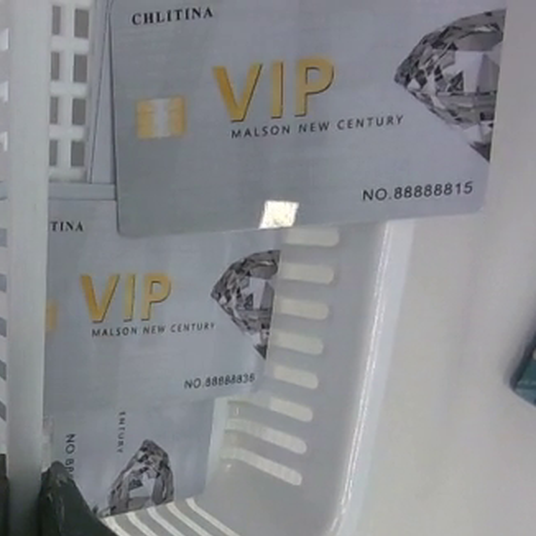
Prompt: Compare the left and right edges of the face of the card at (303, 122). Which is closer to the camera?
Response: left

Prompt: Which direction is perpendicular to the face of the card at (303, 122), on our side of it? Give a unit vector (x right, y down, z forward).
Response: x=0.25, y=0.07, z=-0.97

